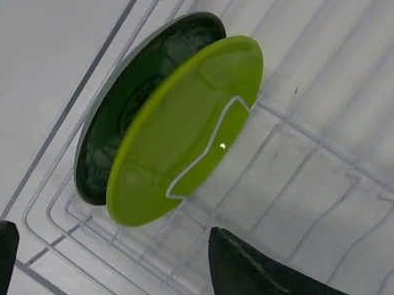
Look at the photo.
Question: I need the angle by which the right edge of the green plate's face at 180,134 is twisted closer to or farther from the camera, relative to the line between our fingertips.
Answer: farther from the camera by 43 deg

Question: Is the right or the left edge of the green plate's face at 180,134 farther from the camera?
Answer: the right edge

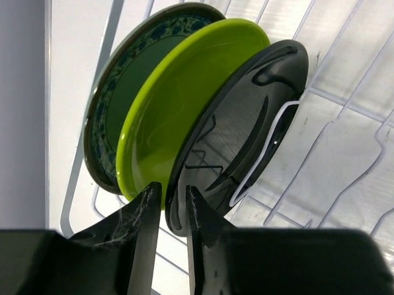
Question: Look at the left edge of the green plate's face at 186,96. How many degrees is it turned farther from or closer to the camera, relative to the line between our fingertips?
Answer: closer to the camera by 38 deg

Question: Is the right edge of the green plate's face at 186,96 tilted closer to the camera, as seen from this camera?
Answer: no

